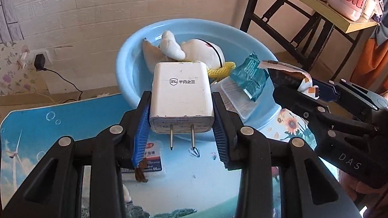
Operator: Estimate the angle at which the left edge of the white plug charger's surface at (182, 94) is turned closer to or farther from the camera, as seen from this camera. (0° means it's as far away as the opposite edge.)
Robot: Closer by 3°
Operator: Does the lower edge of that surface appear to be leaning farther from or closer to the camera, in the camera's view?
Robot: Closer
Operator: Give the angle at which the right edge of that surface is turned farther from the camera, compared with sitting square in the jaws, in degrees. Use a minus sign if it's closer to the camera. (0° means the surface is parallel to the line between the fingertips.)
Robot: 1
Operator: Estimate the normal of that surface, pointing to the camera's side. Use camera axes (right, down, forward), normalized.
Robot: (0.10, -0.42, -0.90)
